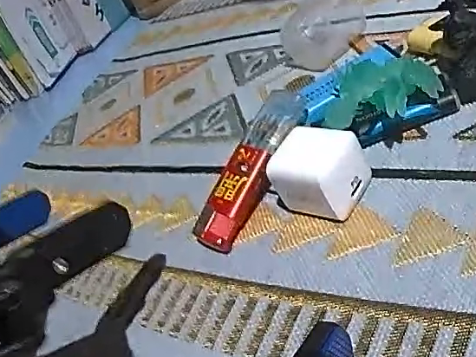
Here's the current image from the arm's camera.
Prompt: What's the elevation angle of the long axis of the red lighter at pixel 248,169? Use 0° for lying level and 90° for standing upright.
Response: 10 degrees

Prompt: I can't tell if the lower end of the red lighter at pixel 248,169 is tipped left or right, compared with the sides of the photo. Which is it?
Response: left

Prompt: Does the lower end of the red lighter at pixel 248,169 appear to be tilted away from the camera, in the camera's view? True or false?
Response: false

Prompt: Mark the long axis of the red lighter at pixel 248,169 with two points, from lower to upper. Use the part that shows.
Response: 210,248 and 290,91

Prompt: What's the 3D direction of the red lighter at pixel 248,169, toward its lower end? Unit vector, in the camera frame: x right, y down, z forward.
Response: x=-0.44, y=0.84, z=-0.32

